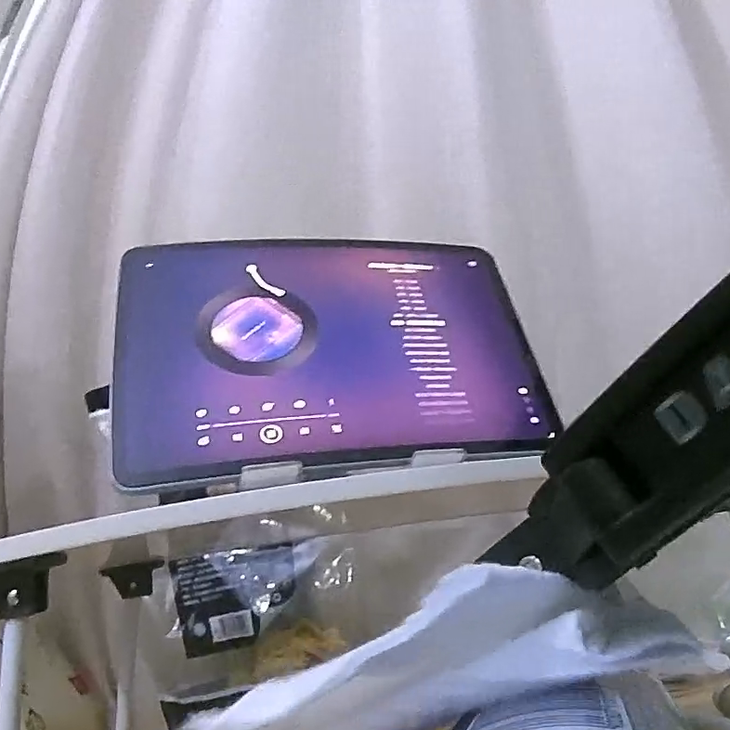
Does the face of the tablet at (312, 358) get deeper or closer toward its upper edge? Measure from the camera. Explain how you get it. Normal (right, down, forward): [0.20, -0.67, -0.71]
Result: Deeper
